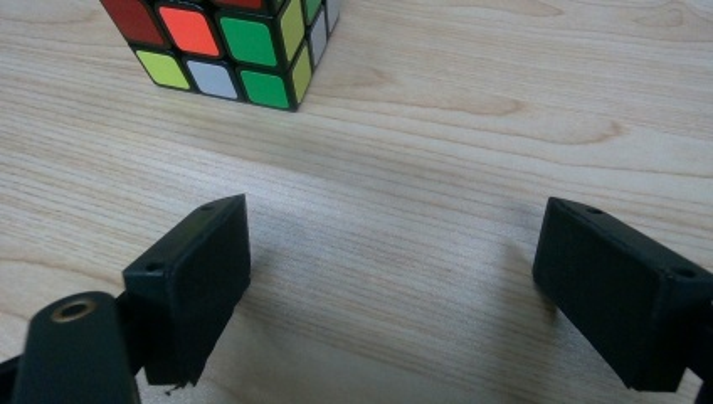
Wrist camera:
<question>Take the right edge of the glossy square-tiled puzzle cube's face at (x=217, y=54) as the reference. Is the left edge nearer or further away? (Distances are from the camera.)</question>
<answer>further away</answer>
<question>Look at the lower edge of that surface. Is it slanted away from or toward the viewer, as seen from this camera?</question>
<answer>away from the viewer</answer>
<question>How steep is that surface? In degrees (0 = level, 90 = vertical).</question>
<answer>89°</answer>
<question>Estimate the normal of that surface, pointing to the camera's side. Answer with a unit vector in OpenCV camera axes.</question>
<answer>(-0.24, 0.86, -0.46)</answer>
